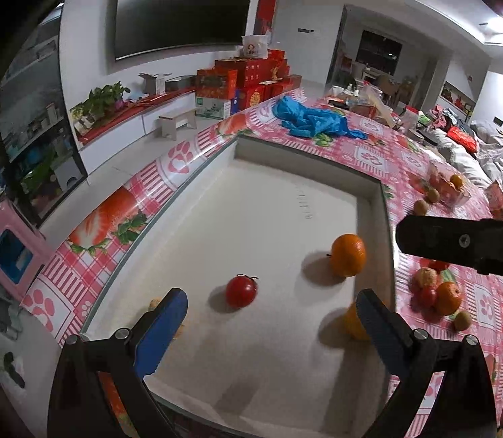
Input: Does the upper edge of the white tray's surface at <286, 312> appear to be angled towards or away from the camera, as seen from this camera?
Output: Away from the camera.
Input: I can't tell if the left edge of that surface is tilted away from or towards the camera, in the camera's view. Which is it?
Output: Towards the camera.
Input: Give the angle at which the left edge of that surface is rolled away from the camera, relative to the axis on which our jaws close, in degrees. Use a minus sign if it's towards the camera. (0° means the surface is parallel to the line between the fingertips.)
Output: -8
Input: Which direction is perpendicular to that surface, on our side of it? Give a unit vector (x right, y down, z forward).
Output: [0.07, -0.67, -0.74]
